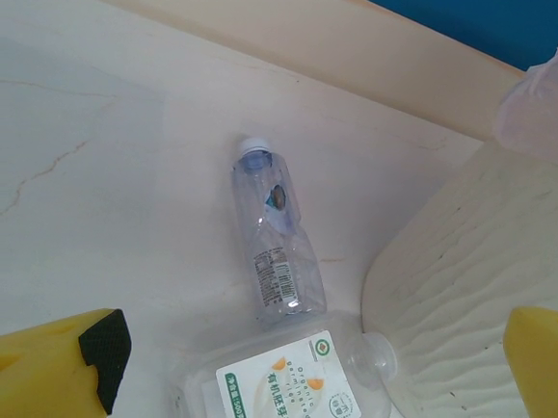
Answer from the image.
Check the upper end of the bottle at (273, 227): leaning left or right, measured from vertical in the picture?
Left.
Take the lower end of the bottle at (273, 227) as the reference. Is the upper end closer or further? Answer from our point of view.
Further.
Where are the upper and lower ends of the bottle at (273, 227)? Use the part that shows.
(250, 138) and (296, 320)
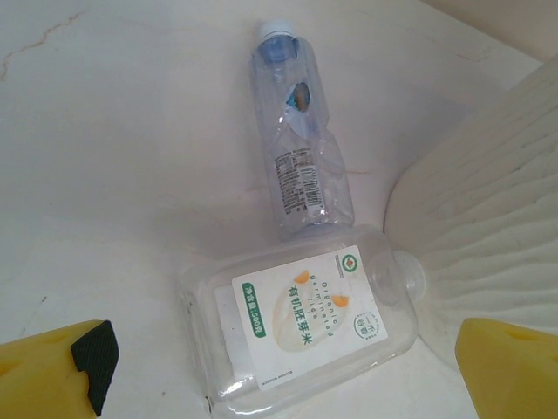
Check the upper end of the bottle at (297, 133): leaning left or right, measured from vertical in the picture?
Left.
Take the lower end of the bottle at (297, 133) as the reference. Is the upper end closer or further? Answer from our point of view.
Further.
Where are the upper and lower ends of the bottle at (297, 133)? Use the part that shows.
(276, 20) and (315, 233)
